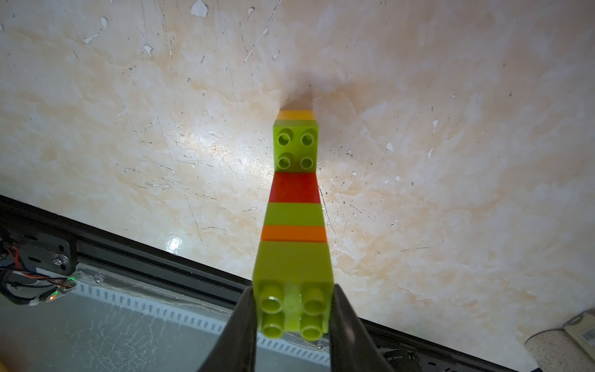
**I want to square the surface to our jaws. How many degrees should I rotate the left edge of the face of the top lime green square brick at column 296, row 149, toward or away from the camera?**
Turn it away from the camera by 2 deg

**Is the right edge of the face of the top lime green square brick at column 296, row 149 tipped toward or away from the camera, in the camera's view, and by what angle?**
Away from the camera by 3 deg

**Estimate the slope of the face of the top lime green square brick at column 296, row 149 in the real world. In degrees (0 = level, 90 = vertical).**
9 deg

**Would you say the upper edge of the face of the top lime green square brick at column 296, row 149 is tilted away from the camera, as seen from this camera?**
No

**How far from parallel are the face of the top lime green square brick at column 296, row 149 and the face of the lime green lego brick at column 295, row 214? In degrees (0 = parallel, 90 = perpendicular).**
77 deg

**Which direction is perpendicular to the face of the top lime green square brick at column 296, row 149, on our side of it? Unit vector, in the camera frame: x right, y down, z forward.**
(0.05, 0.34, -0.94)

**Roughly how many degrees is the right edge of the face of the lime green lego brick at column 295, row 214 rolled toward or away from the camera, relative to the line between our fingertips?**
Toward the camera by 1 deg

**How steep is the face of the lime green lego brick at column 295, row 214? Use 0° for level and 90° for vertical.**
86 deg

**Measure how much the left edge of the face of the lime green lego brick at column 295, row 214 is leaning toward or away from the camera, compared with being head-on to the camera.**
Away from the camera by 1 deg

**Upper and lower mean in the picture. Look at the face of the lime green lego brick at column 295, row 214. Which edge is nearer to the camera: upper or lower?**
The lower edge

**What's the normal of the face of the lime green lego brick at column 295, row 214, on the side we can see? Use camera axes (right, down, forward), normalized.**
(0.00, -0.85, -0.53)

